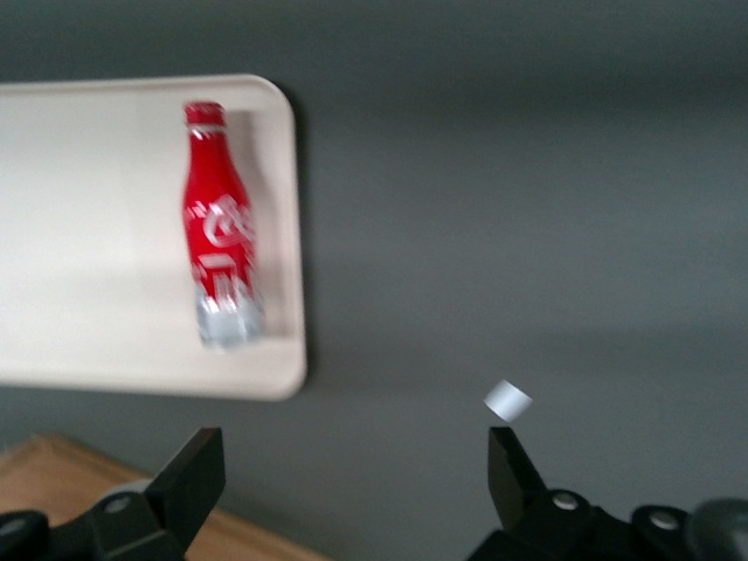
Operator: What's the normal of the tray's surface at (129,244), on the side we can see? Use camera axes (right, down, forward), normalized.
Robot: (-0.13, 0.19, -0.97)
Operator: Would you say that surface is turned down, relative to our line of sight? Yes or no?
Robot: Yes
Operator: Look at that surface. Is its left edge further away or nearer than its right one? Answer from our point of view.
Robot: Further away
